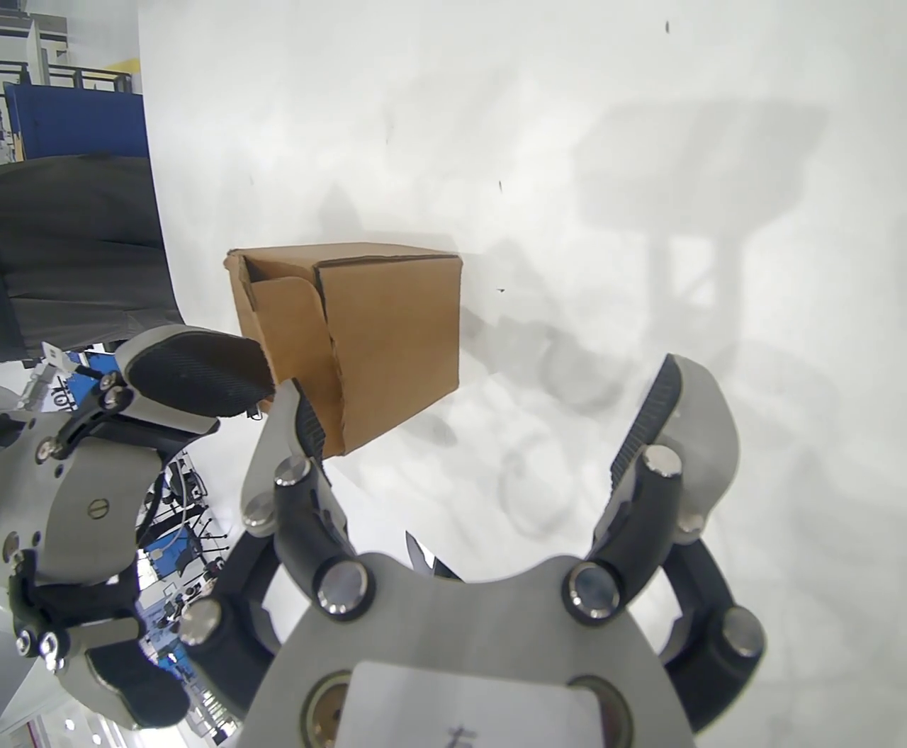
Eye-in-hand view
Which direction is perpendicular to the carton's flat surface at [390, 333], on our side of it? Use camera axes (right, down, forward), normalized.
[0.80, 0.21, -0.56]
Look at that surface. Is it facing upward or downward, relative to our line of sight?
Downward
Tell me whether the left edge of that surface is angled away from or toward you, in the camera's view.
Toward me
